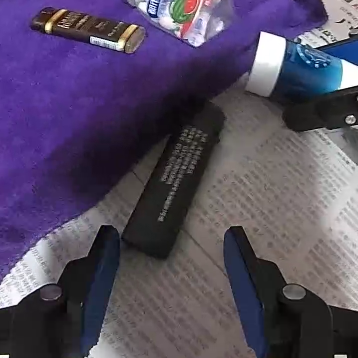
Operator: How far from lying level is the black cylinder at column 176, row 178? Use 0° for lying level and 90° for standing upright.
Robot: 3°
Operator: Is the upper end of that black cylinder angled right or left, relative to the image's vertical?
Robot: right
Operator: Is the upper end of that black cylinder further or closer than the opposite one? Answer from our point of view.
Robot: further
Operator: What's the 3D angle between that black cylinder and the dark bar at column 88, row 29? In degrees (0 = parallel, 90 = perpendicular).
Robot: 88°
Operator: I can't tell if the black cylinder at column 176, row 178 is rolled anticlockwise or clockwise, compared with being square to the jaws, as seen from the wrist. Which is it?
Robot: clockwise
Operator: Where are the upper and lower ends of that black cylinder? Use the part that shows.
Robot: column 212, row 103 and column 139, row 254
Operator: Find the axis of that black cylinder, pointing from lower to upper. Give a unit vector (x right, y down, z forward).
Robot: (0.40, -0.84, 0.37)
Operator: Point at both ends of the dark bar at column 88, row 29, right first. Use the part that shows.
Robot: column 143, row 44 and column 32, row 18
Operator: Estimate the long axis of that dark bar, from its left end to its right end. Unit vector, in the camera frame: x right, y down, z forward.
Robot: (0.93, 0.36, -0.08)
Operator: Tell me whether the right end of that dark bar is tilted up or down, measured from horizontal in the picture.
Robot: down
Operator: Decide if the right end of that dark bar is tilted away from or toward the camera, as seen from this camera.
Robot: toward the camera
